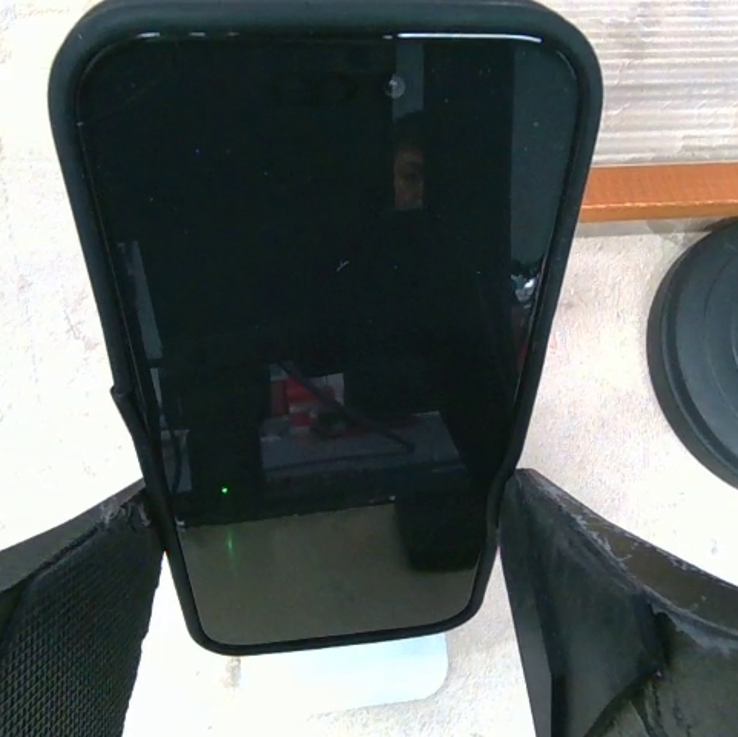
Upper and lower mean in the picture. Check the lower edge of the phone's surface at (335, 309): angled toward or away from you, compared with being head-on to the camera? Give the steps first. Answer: Normal (right, down, forward): x=0.11, y=0.58, z=-0.80
Result: Away from me.
